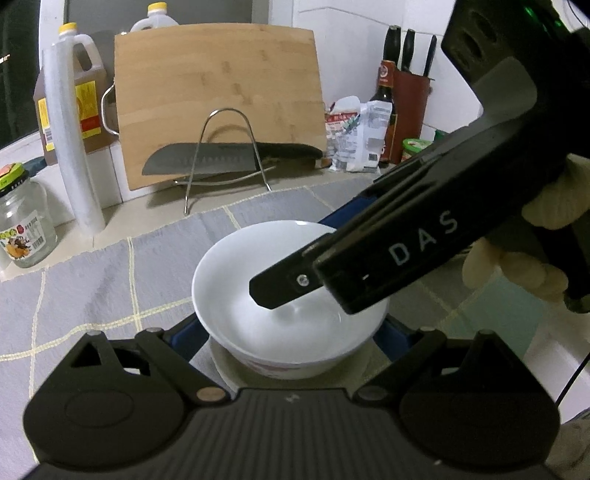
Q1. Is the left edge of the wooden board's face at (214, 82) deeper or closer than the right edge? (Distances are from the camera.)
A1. Closer

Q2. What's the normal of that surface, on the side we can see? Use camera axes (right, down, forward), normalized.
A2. (0.52, 0.25, -0.82)

